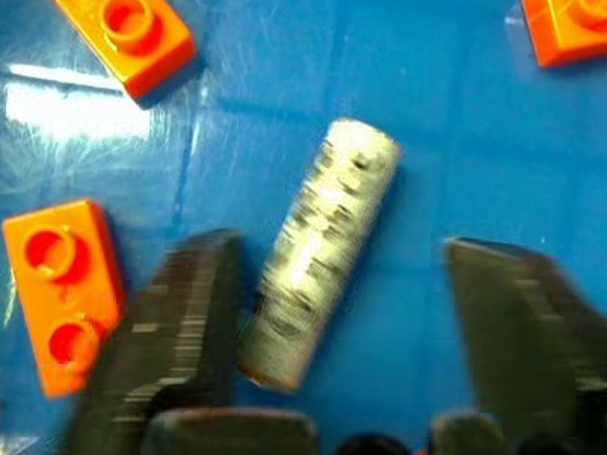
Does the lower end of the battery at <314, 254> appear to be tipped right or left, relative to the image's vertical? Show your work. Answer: Ends: lower <260, 384>; upper <368, 125>
Result: left
